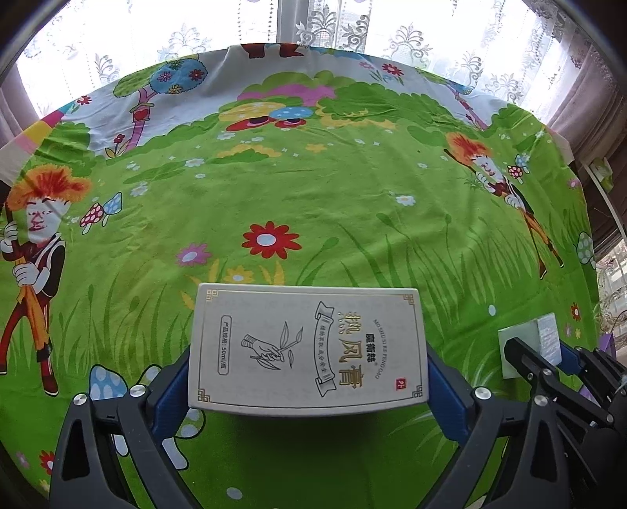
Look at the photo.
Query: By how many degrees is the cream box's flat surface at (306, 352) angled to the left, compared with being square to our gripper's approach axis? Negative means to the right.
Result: -7
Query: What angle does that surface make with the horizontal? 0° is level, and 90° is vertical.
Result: 2 degrees.
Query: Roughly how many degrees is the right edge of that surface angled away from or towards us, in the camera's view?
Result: 6 degrees away.
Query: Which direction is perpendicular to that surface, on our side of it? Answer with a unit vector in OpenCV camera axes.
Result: (0.12, -0.50, -0.86)
